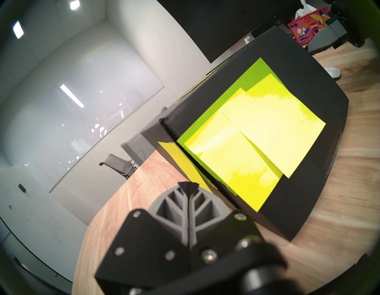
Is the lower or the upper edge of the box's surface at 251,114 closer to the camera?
Lower
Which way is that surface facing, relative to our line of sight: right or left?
Right
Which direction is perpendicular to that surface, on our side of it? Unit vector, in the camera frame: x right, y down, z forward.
(0.11, -0.15, -0.98)
